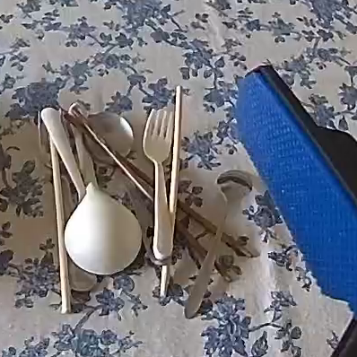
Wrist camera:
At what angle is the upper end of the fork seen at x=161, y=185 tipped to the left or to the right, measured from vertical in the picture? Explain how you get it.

Ends: upper x=156, y=108; lower x=164, y=263
Result: 3° left.

